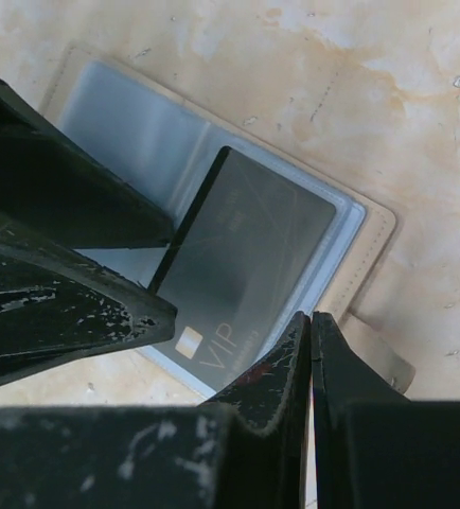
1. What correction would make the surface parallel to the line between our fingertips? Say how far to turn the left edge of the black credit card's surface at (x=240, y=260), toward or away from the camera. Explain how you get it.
Normal (right, down, forward): [-0.39, -0.05, -0.92]
Line between the fingertips: [0.98, 0.01, -0.20]
Result: turn it toward the camera by 12 degrees
